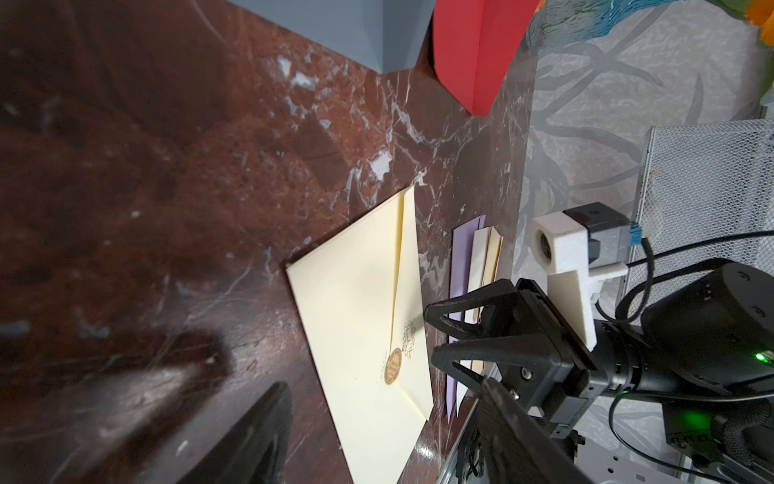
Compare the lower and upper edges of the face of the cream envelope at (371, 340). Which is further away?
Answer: Lower.
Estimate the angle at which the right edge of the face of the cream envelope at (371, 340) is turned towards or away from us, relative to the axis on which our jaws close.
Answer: 55 deg away.
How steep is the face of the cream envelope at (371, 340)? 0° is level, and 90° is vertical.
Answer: 0 deg.
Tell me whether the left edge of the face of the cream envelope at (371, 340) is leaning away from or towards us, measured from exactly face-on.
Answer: Towards.
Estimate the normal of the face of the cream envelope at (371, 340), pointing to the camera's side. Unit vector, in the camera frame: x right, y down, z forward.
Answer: x=0.83, y=0.13, z=-0.55
